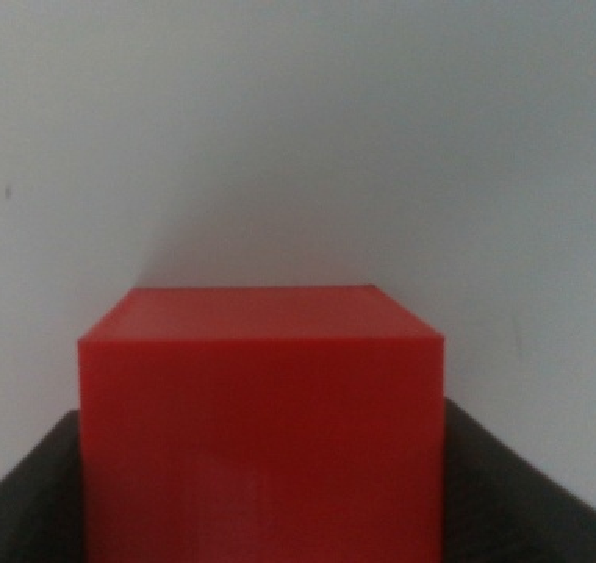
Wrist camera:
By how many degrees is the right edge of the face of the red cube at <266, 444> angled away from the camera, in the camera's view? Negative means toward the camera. 4
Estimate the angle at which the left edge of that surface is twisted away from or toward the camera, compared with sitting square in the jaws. Toward by 3°
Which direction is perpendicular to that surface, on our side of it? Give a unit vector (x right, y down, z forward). [0.12, 0.06, -0.99]
